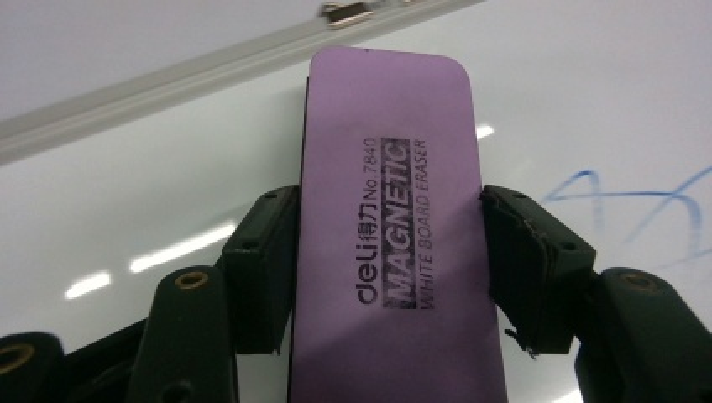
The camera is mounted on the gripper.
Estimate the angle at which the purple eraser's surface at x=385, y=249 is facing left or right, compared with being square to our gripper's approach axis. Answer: Right by 8°.
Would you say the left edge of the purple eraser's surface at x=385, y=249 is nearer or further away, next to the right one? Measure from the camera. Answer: Nearer.
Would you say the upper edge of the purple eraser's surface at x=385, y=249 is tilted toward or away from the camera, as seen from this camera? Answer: Away from the camera.
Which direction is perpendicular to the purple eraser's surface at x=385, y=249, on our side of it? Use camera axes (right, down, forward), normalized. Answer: [0.11, -0.35, -0.93]
